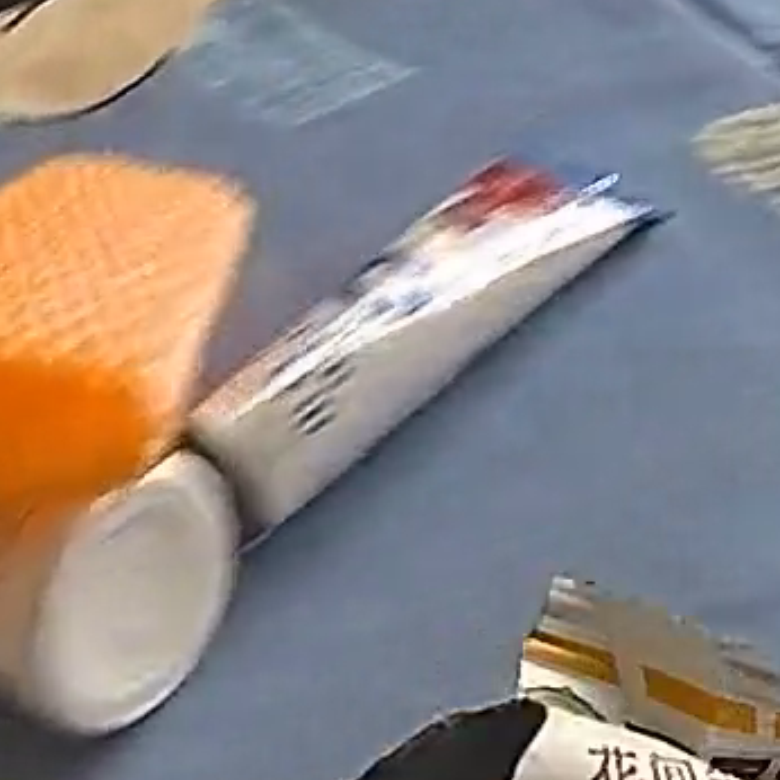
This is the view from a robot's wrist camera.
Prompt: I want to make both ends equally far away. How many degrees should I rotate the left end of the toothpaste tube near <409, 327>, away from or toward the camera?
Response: turn it away from the camera by 39°

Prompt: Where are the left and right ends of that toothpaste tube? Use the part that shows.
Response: <217, 500> and <608, 161>

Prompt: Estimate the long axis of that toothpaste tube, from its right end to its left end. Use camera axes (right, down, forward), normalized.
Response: x=-0.61, y=0.55, z=-0.58

